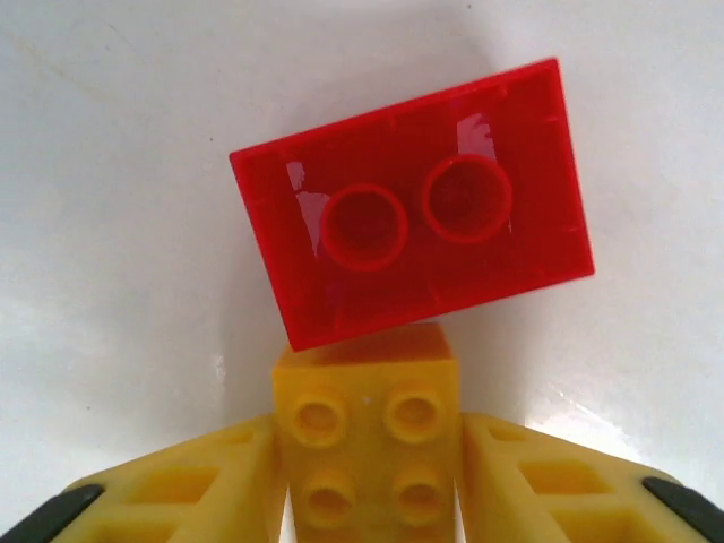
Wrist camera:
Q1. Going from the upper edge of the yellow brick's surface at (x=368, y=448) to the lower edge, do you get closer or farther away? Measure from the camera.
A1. farther away

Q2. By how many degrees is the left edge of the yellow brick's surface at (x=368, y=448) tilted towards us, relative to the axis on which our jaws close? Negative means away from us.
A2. 0

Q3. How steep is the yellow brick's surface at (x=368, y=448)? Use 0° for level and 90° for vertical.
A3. 2 deg

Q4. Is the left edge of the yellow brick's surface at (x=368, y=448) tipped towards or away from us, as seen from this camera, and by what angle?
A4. 0 deg

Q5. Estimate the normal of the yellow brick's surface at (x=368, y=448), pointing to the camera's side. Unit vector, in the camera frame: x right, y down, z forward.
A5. (-0.02, 0.18, -0.98)

